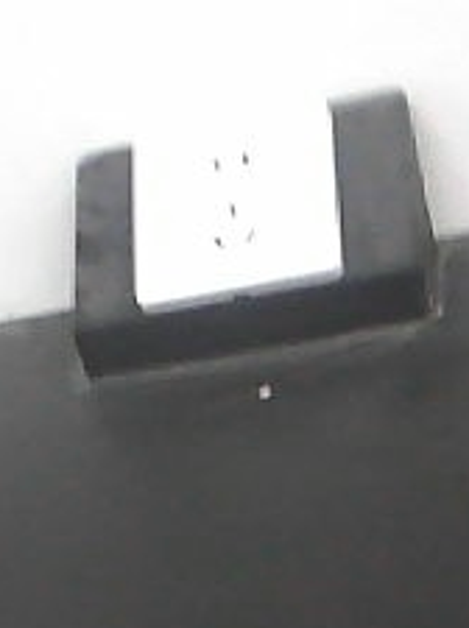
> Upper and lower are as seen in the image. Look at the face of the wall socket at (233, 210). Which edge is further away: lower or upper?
upper
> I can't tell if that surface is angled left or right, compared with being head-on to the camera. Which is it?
left
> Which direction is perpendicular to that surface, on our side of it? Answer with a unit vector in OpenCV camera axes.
x=-0.26, y=-0.57, z=-0.78
